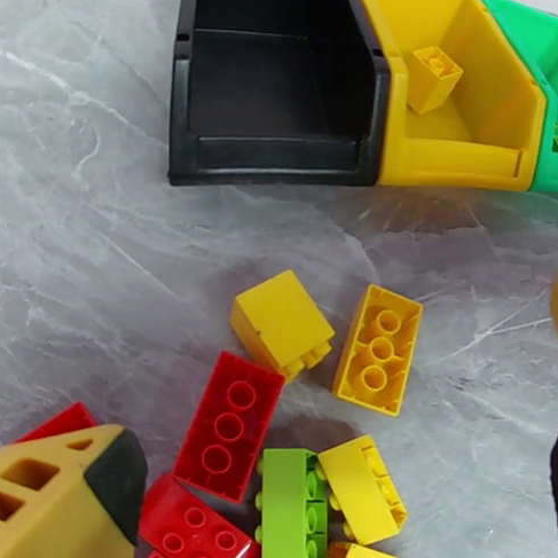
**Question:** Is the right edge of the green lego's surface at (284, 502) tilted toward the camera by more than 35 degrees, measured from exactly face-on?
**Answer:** no

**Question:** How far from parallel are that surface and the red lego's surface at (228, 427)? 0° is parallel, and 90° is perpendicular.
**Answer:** 22 degrees

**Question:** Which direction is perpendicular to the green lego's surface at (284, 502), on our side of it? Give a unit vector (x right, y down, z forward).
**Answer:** (-0.29, -0.45, -0.84)

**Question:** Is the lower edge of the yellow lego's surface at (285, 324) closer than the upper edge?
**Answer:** yes

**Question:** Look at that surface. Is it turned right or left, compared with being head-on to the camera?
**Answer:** right

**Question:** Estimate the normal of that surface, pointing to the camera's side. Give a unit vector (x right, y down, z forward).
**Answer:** (0.19, -0.42, -0.89)

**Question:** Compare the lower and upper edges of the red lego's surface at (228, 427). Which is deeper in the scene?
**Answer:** the upper edge

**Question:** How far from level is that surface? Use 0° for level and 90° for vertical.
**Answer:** 6 degrees

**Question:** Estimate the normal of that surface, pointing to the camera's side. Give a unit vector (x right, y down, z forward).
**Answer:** (0.10, -0.49, -0.87)

